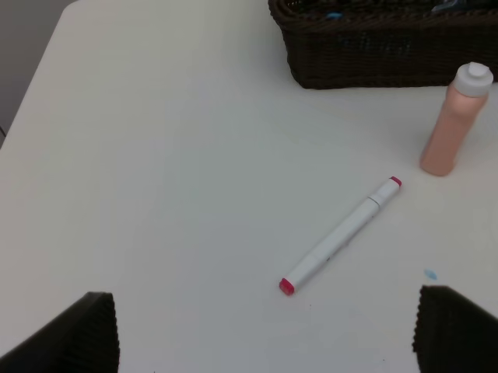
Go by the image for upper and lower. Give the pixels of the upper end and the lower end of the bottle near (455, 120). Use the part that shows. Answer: (479, 63) and (433, 174)
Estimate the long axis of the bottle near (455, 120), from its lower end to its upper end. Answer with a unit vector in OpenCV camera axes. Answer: x=0.02, y=-0.71, z=-0.70
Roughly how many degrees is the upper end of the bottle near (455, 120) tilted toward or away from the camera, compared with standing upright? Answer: 10 degrees away from the camera
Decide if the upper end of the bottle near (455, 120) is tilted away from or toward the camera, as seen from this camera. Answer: Toward the camera
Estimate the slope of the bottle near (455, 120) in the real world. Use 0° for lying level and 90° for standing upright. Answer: 80 degrees
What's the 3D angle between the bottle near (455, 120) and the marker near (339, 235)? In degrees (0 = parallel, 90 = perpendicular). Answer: 79 degrees
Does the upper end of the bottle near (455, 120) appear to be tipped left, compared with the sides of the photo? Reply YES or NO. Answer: NO
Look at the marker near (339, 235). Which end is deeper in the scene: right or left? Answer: The right end
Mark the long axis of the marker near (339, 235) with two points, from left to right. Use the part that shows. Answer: (283, 291) and (398, 179)
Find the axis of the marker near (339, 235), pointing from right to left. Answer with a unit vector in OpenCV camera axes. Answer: x=-0.72, y=0.59, z=-0.37
